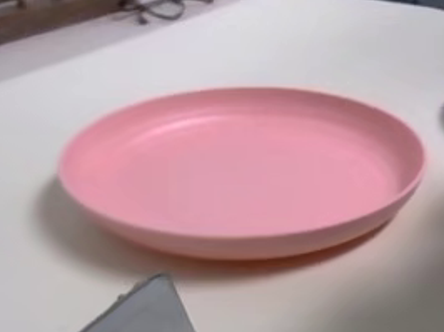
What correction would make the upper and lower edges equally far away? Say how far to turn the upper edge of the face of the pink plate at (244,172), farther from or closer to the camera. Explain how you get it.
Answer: Normal (right, down, forward): x=-0.09, y=-0.89, z=-0.44
Result: Turn it 63° closer to the camera.
